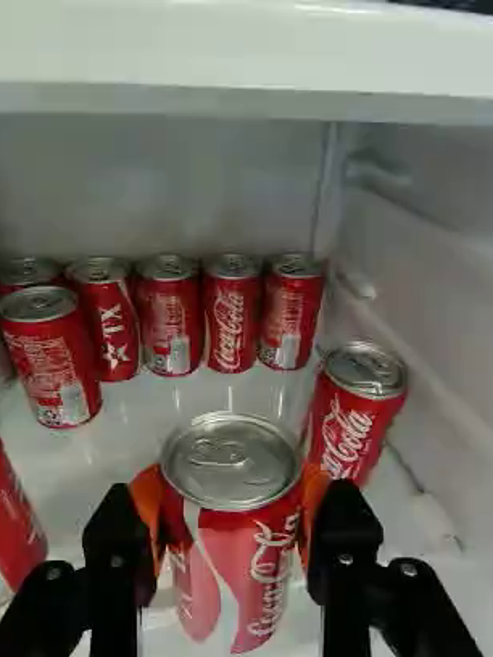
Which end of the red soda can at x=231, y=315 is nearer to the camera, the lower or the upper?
upper

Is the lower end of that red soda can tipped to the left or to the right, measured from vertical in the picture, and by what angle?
1 degree left

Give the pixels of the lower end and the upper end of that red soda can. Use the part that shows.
x=231, y=372 and x=232, y=255

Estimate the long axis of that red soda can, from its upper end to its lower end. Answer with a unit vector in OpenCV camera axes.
[-0.03, 0.92, 0.39]

